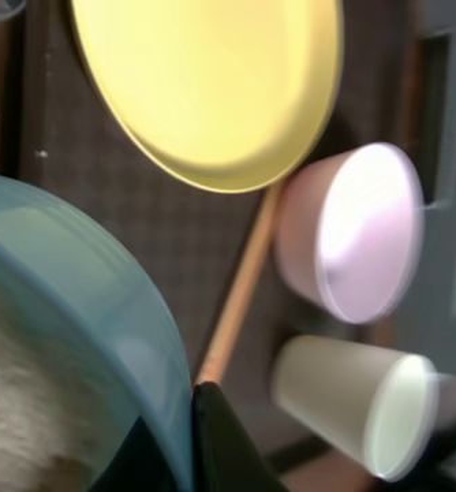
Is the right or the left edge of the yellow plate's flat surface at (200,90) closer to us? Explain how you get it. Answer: Normal (right, down, forward): x=0.69, y=0.12, z=-0.72
Result: the left edge
